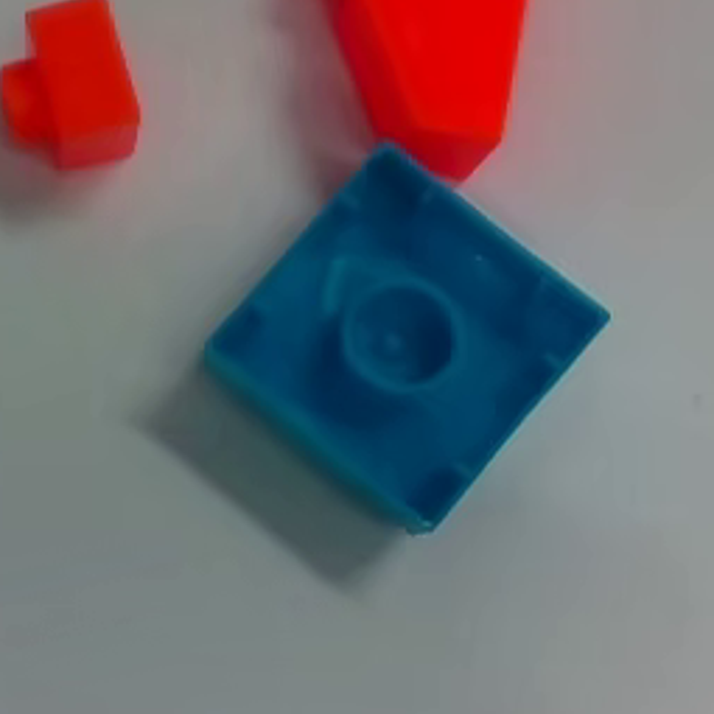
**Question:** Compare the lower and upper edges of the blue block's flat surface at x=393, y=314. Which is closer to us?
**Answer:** lower

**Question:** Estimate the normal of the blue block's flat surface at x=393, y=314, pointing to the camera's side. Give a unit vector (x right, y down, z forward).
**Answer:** x=0.12, y=-0.18, z=-0.98

